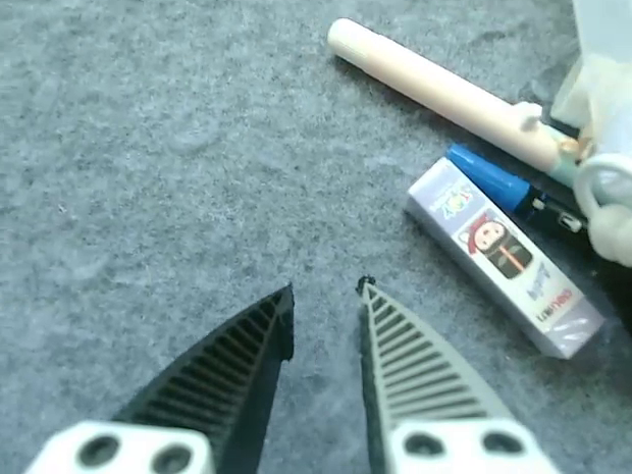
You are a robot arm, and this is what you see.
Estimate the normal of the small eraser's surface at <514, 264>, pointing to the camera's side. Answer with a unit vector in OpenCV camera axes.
(-0.04, -0.18, -0.98)

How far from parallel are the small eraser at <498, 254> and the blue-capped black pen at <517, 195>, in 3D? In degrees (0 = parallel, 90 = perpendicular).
12 deg

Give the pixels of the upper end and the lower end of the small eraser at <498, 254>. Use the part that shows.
<421, 175> and <586, 346>

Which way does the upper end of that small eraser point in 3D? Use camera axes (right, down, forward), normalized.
(-0.64, -0.74, 0.18)

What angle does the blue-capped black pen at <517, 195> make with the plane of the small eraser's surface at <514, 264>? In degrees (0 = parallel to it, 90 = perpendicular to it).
0 deg

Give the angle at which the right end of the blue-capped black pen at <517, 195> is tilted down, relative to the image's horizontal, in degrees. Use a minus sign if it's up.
33

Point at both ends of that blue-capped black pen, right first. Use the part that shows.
<595, 246> and <448, 150>

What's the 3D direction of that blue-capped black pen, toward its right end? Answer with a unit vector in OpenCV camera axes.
(0.79, 0.59, -0.15)

